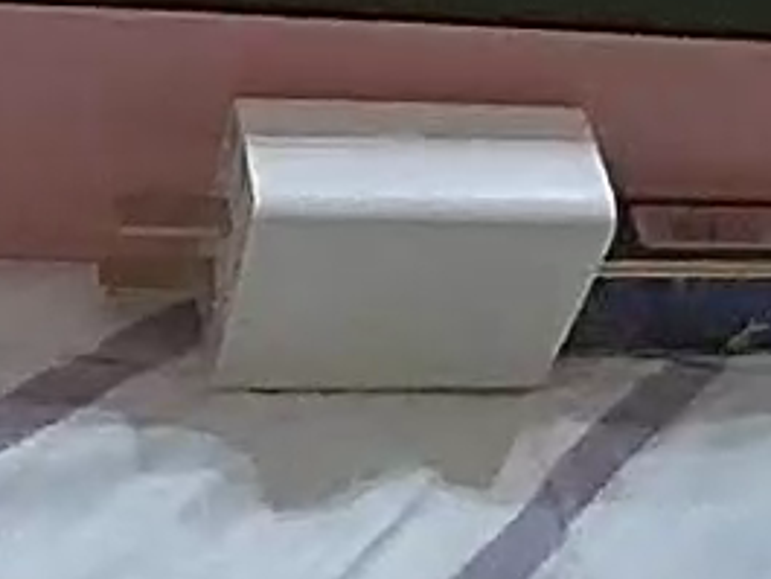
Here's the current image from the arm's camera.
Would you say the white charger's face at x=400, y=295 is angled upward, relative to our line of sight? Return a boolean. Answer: false
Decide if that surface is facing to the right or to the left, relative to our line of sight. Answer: right
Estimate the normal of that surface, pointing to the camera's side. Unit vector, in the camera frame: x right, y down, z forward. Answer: (0.19, 0.70, -0.68)
